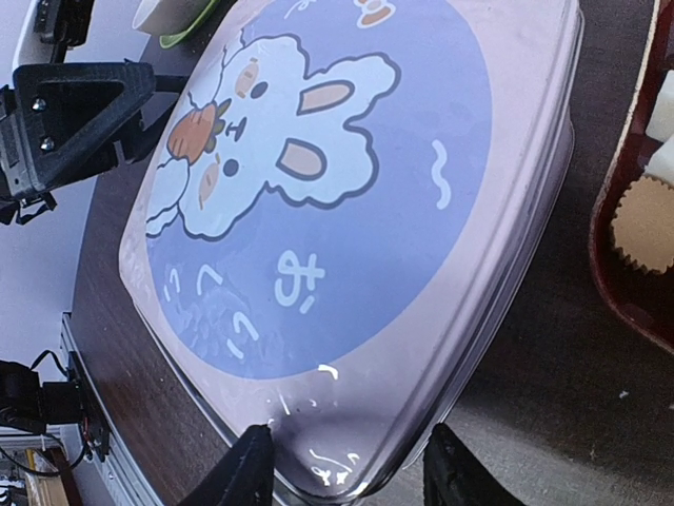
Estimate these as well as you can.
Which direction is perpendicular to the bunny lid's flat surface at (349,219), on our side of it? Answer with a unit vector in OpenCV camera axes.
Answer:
[-0.55, -0.18, -0.82]
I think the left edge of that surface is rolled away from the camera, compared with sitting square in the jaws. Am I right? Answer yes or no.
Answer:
yes
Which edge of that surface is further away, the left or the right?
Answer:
the left edge
